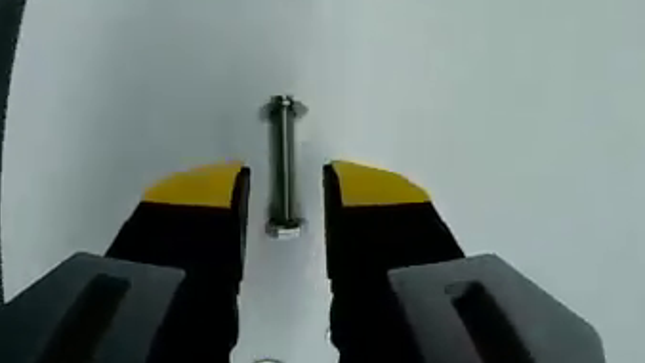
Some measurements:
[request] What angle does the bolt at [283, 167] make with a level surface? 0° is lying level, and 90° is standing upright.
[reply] 4 degrees
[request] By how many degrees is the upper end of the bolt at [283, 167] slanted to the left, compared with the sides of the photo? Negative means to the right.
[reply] 1
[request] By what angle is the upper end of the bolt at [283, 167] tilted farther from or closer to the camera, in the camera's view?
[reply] closer by 4 degrees
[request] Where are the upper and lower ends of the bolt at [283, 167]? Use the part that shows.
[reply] [281, 96] and [284, 237]
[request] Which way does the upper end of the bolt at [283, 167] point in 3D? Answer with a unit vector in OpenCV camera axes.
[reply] (-0.03, -0.99, -0.11)
